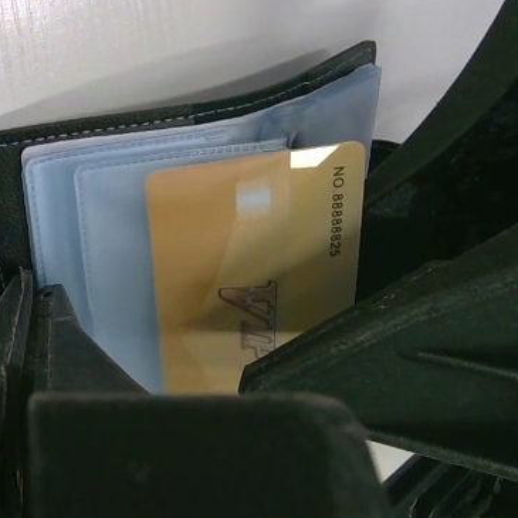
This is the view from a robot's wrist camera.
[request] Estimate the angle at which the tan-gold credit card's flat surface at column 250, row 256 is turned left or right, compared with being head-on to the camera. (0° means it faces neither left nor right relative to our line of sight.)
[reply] 16° right
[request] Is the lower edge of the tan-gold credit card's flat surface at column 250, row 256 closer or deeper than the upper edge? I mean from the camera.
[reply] deeper
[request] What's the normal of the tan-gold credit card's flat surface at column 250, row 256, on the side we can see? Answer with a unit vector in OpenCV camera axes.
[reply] [0.26, 0.44, -0.86]
